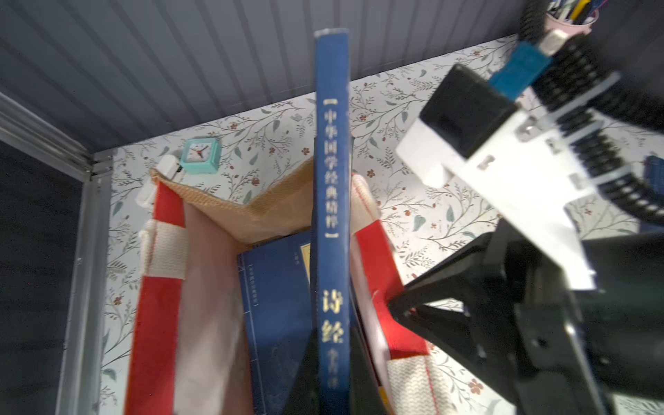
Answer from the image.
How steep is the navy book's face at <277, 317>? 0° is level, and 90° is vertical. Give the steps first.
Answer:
Normal (right, down, forward): x=-0.09, y=-0.35, z=-0.93
Up: x=-0.04, y=-0.39, z=-0.92
Result: 4 deg
